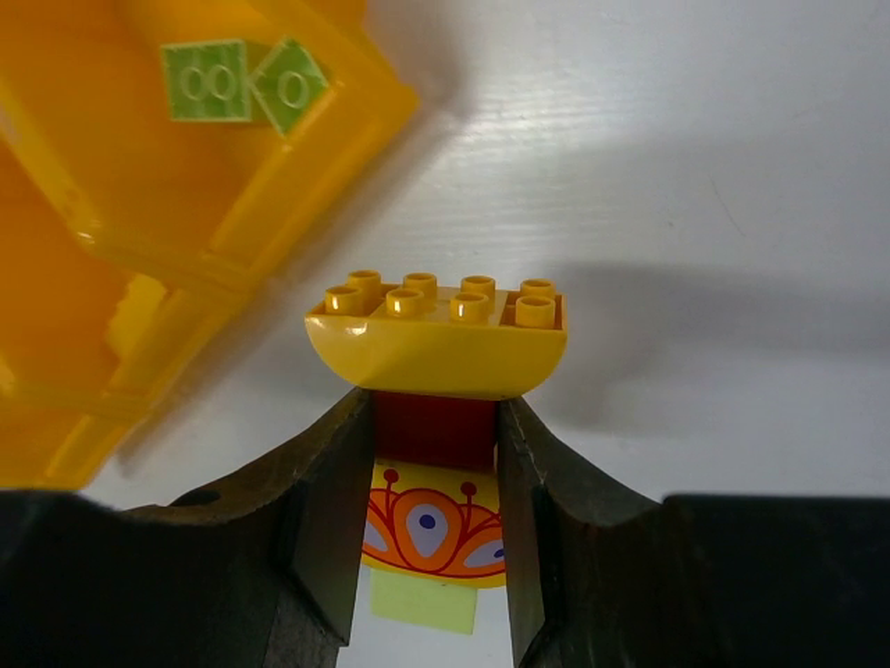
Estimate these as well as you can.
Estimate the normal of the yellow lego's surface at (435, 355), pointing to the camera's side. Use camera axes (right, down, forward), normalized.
(-0.15, 0.47, -0.87)
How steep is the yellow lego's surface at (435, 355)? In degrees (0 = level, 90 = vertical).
19 degrees
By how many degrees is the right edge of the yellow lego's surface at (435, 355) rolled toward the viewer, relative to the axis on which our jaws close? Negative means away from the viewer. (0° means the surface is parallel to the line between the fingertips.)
7
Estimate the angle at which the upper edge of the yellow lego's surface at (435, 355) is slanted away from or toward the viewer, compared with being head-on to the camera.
30 degrees toward
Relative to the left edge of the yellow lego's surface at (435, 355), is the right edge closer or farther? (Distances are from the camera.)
Closer
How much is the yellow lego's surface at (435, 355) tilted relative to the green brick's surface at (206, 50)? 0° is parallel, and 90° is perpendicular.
18 degrees
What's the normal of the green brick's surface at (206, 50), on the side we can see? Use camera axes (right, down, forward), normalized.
(-0.37, 0.24, -0.90)
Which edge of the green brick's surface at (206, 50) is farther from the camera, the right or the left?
Left
